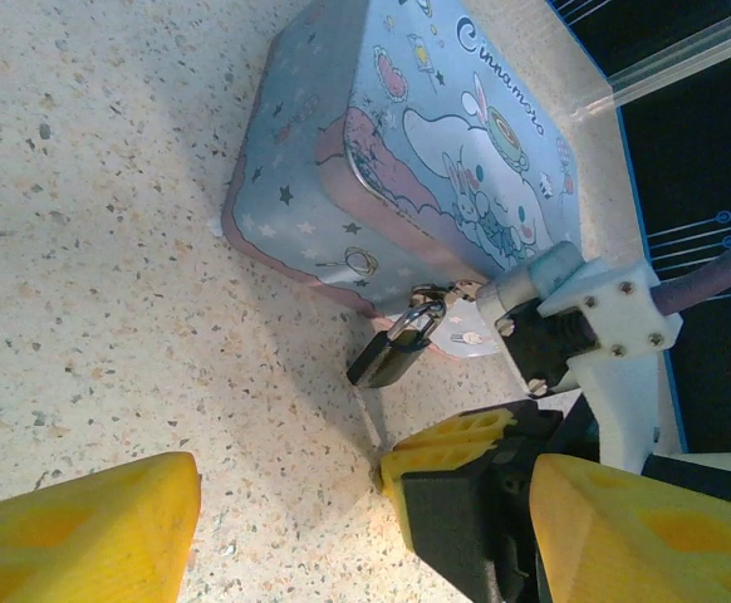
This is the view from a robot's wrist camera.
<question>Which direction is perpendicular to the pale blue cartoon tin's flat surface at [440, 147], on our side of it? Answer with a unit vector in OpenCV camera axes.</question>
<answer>(0.72, -0.19, -0.67)</answer>
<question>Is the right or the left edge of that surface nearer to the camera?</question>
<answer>the left edge</answer>
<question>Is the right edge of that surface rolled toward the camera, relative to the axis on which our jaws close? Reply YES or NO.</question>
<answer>NO</answer>
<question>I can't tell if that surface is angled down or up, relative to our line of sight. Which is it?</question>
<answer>up</answer>
